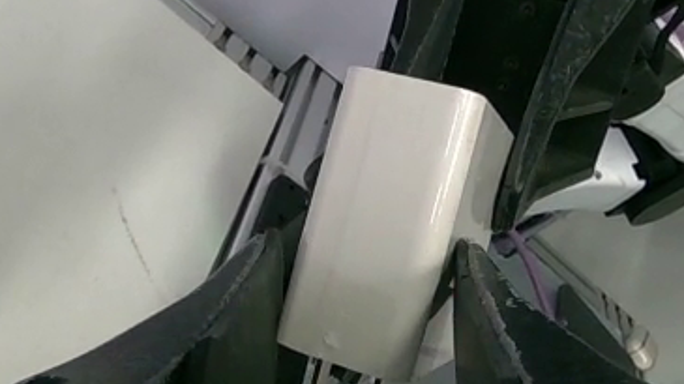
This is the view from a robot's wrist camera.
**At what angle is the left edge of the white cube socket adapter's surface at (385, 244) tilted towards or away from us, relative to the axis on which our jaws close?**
away by 14°

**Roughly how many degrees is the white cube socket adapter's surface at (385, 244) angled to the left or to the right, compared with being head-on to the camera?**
left by 15°

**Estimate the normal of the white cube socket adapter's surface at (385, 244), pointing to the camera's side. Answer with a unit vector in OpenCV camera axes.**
x=-0.32, y=-0.16, z=-0.94

